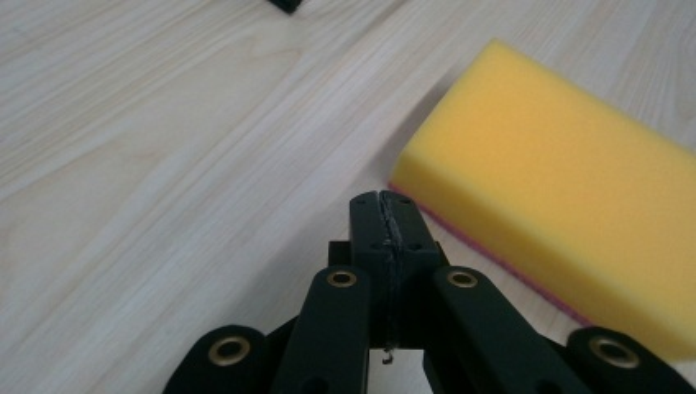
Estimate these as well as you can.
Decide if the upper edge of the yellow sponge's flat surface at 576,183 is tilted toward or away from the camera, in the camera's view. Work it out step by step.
Normal (right, down, forward): (0.09, -0.39, -0.91)
Result: Away.

